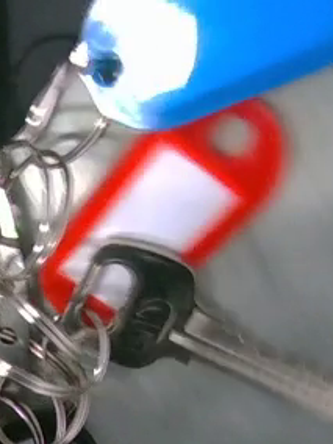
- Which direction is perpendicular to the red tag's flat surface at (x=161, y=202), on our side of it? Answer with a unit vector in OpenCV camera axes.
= (-0.13, 0.37, -0.92)
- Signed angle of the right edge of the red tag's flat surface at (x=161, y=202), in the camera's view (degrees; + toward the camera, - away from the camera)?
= 8
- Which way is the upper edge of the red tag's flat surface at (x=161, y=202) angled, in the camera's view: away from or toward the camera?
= Toward the camera
